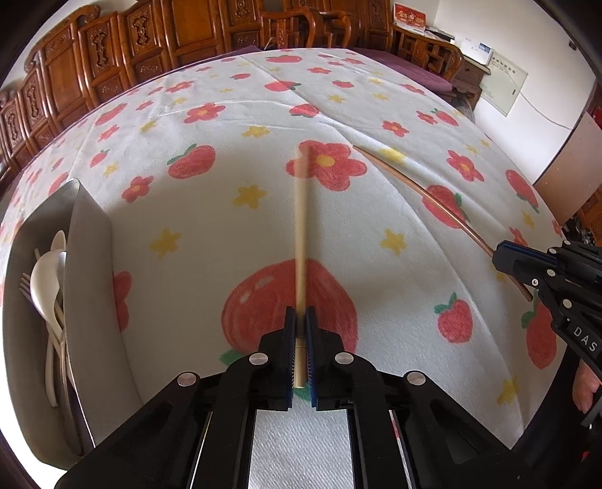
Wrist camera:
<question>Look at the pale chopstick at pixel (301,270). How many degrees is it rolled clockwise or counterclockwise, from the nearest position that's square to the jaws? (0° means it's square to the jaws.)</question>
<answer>0°</answer>
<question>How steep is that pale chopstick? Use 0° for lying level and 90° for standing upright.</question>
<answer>2°</answer>
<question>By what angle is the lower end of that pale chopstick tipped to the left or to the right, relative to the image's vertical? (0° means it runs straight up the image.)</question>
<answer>0°</answer>
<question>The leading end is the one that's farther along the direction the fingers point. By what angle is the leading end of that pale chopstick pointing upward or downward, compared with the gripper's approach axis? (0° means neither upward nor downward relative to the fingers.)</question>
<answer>46° up</answer>
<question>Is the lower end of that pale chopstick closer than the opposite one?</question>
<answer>yes</answer>
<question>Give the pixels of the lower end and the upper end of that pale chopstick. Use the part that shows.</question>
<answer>(300,388) and (301,153)</answer>
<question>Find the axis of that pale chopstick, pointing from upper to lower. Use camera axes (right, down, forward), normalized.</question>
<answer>[0.00, 0.85, -0.53]</answer>
